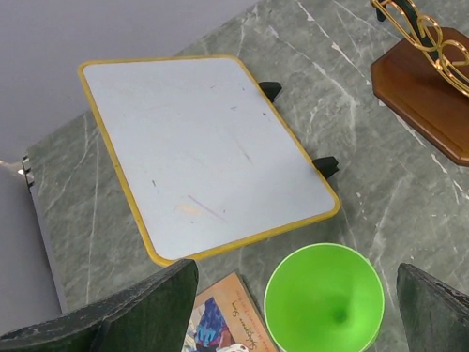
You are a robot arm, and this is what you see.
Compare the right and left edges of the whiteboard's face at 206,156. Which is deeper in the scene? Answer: The right edge
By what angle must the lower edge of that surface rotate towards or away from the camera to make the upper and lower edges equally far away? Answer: Turn it 45° away from the camera
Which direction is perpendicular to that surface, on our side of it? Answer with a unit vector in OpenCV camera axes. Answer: x=0.15, y=-0.67, z=-0.73
